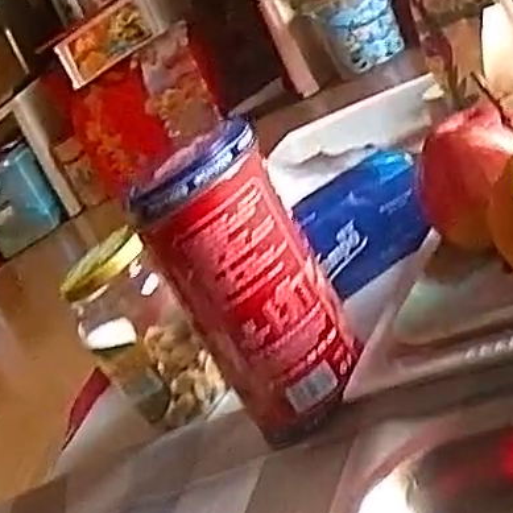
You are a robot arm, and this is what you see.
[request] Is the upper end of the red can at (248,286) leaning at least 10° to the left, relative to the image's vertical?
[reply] yes
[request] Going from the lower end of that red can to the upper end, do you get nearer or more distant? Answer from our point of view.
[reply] nearer
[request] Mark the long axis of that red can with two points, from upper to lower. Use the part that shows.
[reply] (180,150) and (325,420)
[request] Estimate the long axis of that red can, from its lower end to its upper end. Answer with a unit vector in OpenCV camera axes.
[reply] [-0.48, -0.82, -0.29]
